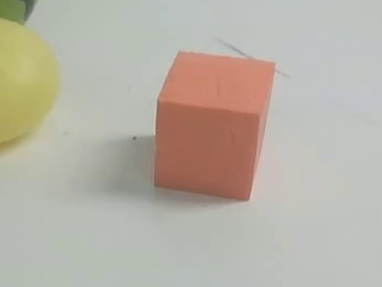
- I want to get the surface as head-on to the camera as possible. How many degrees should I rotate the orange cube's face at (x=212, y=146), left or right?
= Turn it 11 degrees right.
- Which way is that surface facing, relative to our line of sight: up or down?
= Down.
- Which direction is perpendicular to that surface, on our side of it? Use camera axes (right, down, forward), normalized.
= (-0.17, 0.57, -0.80)
